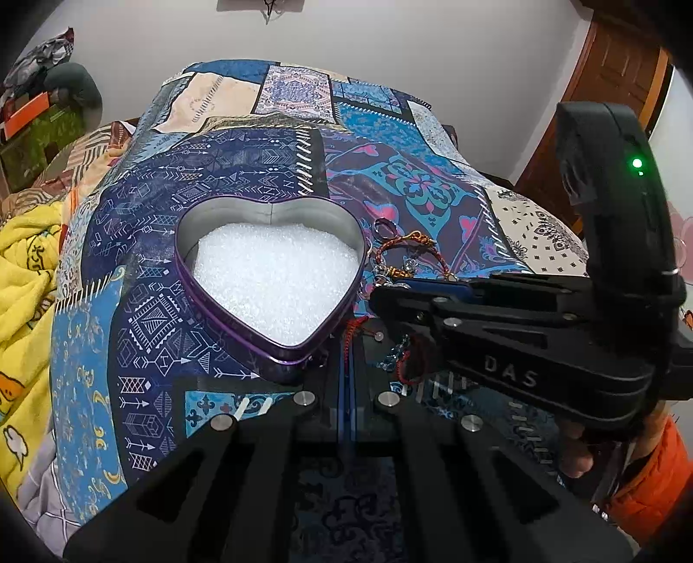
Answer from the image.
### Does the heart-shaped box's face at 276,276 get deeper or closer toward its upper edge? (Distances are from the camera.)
deeper

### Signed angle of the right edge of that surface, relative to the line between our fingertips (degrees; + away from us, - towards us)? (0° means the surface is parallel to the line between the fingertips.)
10

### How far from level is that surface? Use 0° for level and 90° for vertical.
5°

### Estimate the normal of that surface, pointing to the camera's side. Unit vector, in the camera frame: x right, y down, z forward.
x=0.19, y=-0.66, z=-0.73

